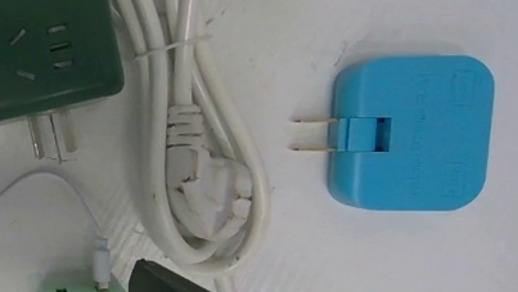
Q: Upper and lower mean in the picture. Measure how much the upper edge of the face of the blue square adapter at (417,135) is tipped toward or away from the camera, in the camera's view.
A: toward by 1°
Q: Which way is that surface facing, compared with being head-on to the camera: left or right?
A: right
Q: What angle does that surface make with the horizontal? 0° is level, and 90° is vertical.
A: 4°
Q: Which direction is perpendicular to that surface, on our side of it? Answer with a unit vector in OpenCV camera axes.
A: (0.32, 0.02, -0.95)
